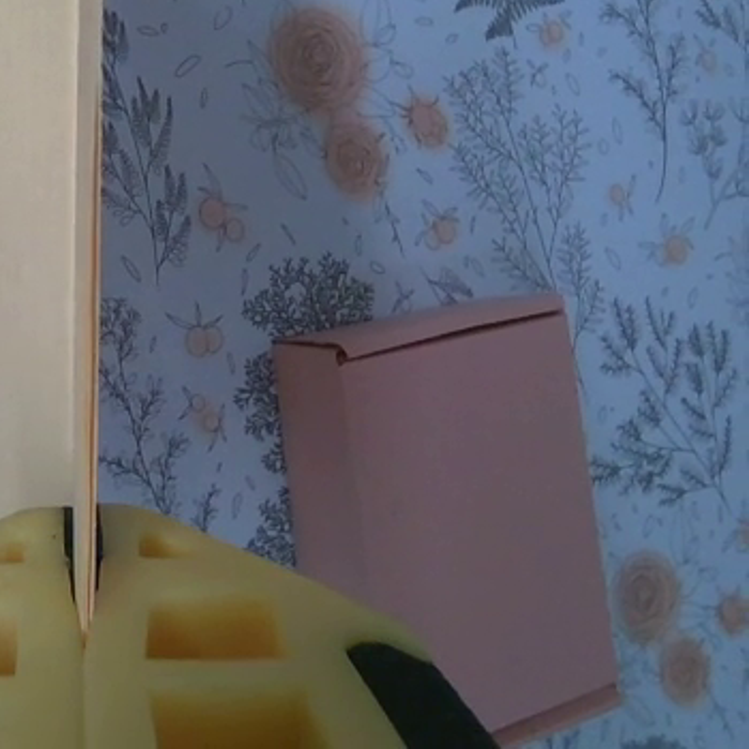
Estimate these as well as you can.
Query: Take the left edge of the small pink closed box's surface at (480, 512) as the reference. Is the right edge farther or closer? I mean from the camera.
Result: farther
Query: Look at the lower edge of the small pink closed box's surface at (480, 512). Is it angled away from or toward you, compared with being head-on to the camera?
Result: away
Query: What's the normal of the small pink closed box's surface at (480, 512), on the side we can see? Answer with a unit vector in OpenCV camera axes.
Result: (0.60, 0.09, -0.79)
